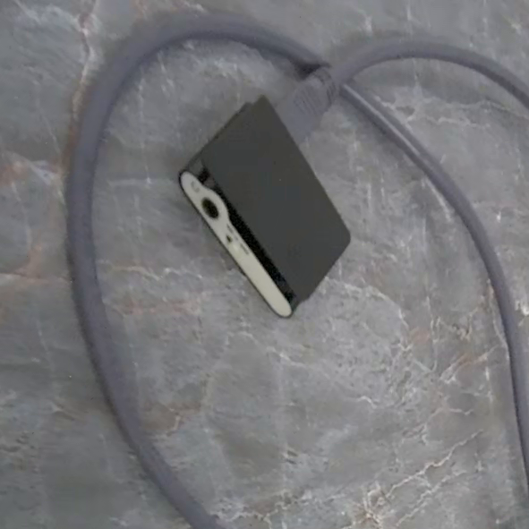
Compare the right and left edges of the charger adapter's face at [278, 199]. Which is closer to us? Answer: The left edge.
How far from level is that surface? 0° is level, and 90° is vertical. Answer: 5 degrees.
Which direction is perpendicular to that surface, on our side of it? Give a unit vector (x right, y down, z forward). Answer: x=0.50, y=-0.28, z=-0.82
